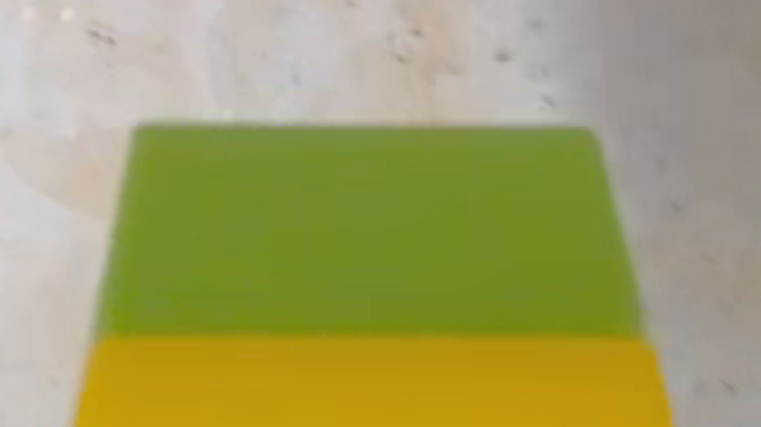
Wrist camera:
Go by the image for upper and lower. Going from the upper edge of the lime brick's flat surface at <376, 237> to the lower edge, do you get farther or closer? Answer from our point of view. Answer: closer
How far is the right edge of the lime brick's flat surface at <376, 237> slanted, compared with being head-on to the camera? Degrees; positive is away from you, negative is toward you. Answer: 1
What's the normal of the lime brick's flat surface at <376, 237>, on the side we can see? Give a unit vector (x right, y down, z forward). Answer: (0.02, -0.75, -0.66)
